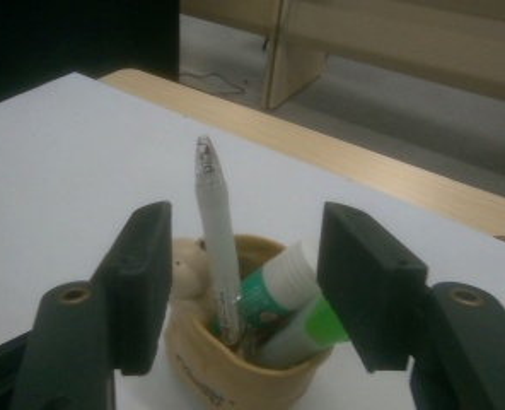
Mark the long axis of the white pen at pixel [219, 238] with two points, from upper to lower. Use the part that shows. [204, 136] and [234, 343]
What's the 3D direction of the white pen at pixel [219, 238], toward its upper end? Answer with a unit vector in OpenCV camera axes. [-0.08, -0.87, -0.49]
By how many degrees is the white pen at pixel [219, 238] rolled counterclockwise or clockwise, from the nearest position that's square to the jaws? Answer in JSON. {"direction": "CCW", "degrees": 8}
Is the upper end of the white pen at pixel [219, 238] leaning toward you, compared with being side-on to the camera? yes
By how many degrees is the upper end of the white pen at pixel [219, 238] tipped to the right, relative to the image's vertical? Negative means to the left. -8
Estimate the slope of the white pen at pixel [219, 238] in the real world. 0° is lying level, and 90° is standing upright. 73 degrees
